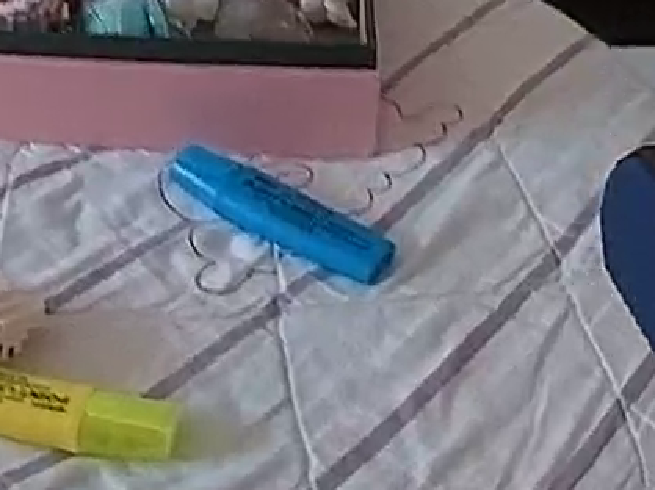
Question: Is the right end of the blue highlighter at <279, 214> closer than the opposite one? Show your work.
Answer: Ends: right <387, 270>; left <173, 156>
Axis, left to right (right, down, forward): x=0.82, y=0.44, z=-0.36
Result: Yes

